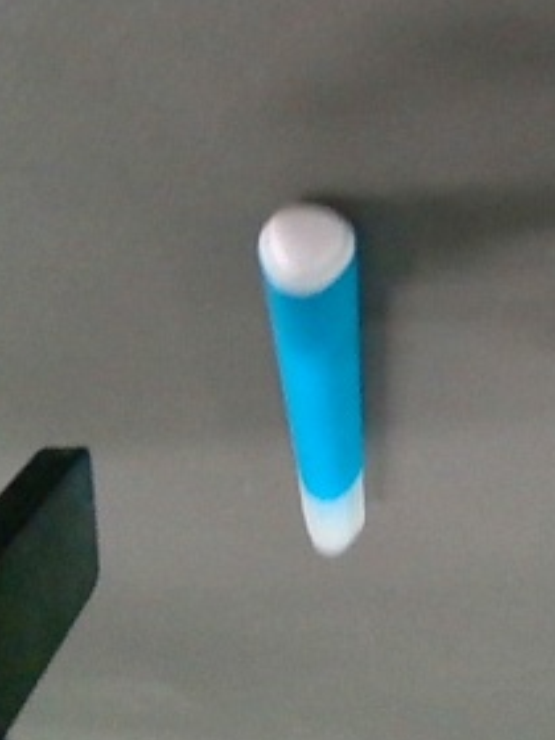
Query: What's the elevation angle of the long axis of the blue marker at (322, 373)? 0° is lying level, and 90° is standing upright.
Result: 1 degree
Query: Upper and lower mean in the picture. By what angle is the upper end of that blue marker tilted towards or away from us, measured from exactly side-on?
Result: 65 degrees towards us
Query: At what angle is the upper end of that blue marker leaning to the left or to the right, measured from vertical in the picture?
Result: 5 degrees to the left
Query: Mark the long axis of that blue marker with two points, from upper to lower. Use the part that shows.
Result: (306, 203) and (339, 555)
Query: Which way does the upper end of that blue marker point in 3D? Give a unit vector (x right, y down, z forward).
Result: (-0.08, -0.46, -0.88)
